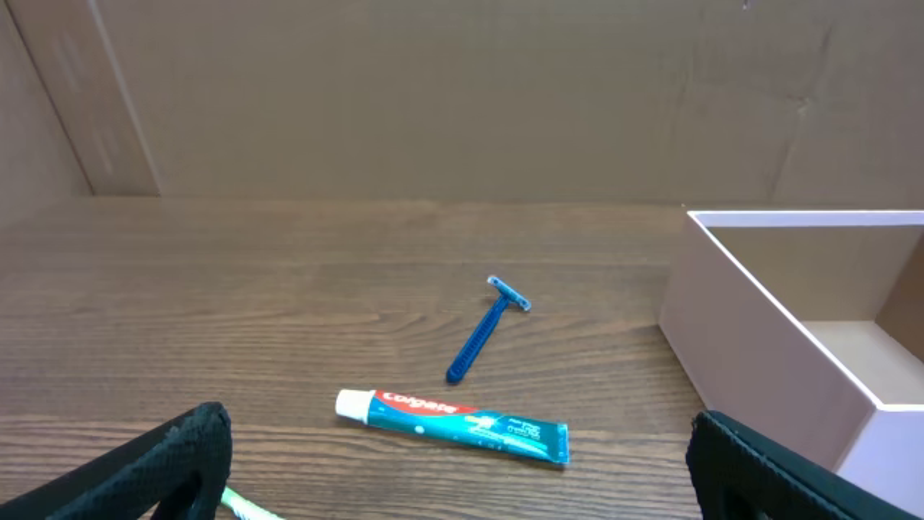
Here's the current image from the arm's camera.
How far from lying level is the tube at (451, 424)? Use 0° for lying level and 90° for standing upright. 3 degrees
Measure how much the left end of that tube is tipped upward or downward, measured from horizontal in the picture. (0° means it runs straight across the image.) Upward by 11 degrees
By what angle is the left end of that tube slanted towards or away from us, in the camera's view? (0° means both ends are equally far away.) Away from us by 6 degrees
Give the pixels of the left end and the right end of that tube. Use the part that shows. (336, 400) and (569, 447)
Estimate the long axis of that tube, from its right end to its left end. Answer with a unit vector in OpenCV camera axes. (-0.98, -0.15, 0.14)
